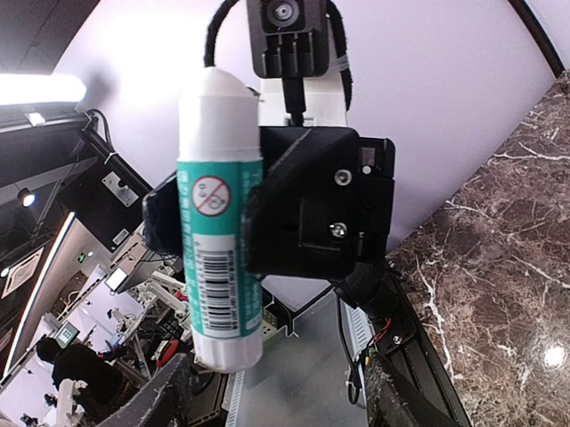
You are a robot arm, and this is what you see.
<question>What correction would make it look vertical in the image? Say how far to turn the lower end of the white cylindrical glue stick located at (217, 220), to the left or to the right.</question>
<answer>Turn it left by 2 deg.</answer>
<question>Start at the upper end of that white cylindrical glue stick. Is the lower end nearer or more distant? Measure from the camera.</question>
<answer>More distant.</answer>
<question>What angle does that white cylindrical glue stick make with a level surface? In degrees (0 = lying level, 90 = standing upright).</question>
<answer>44 deg.</answer>
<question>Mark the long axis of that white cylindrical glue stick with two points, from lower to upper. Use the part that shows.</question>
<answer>(228, 372) and (216, 67)</answer>
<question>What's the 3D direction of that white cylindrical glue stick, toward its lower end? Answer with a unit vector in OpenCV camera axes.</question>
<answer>[-0.02, 0.97, 0.23]</answer>
